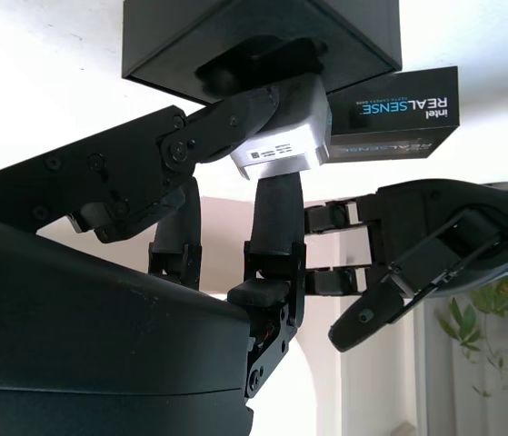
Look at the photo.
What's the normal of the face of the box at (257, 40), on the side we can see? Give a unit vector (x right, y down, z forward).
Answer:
[0.01, 1.00, -0.09]
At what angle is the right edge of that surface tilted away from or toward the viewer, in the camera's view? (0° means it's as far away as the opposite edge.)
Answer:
Away by 4°.
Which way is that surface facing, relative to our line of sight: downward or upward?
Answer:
Down.
